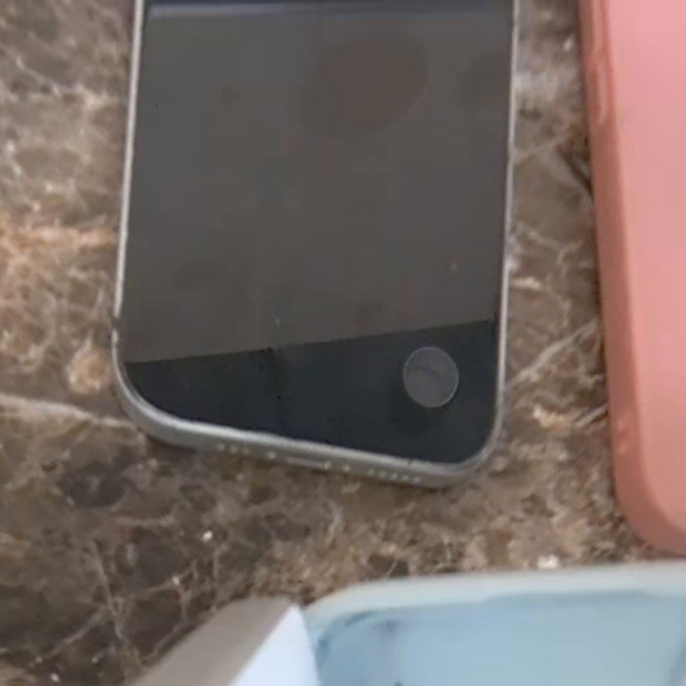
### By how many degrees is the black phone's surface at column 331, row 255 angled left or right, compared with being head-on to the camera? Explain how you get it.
Normal (right, down, forward): (0.28, -0.48, -0.83)
Result: Right by 19°

